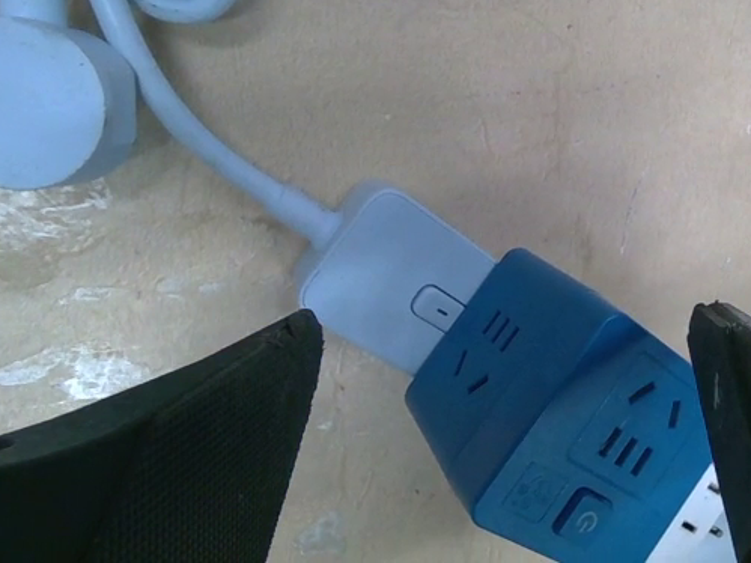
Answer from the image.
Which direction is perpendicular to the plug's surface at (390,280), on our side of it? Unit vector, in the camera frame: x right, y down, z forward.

(0.12, 0.08, -0.99)

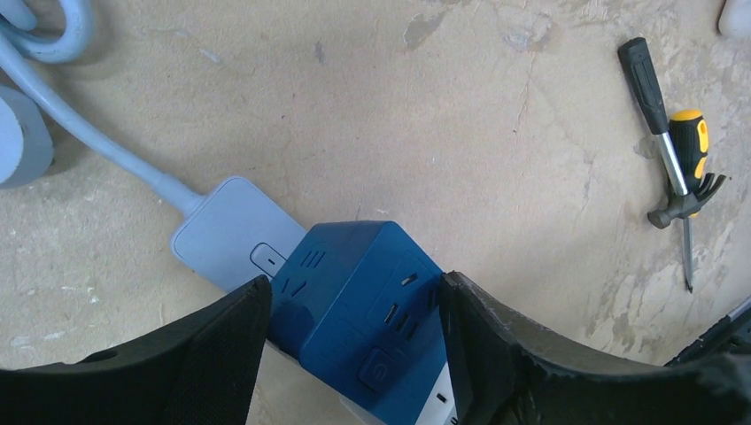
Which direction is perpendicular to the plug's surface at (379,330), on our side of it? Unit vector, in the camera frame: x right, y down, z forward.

(0.53, -0.04, -0.85)

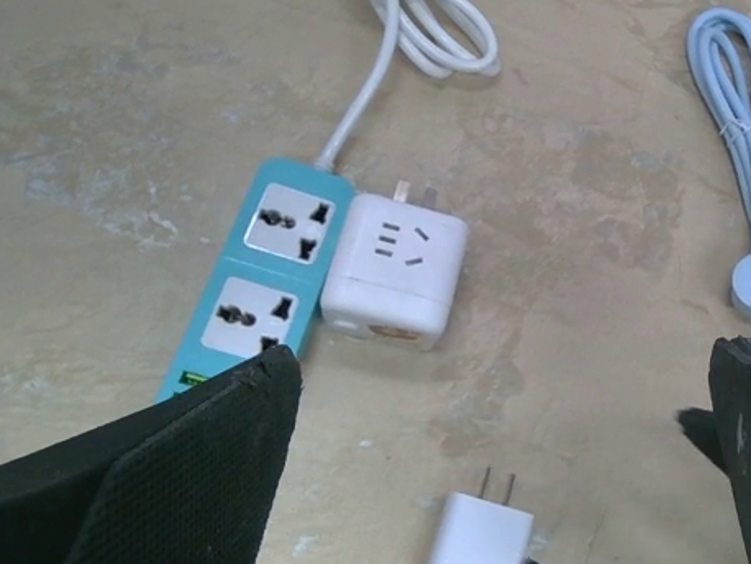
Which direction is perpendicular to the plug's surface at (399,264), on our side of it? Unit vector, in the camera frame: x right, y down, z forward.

(0.04, -0.22, -0.98)

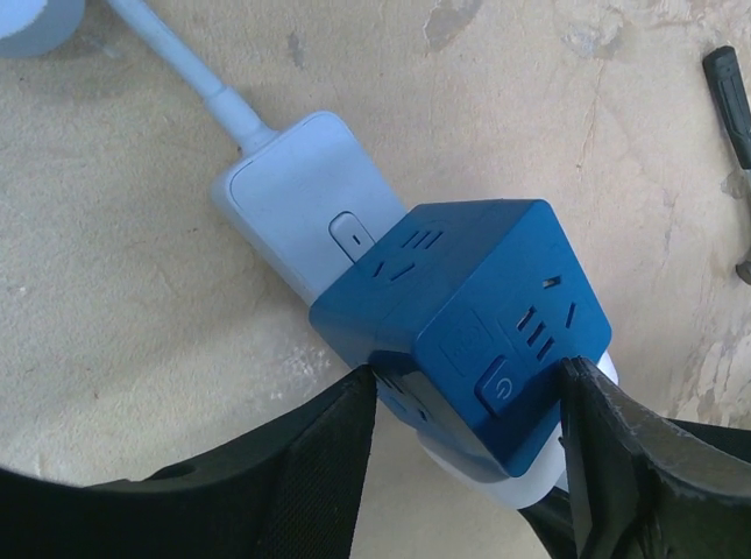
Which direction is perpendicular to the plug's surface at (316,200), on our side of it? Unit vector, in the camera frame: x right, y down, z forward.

(0.41, 0.06, -0.91)

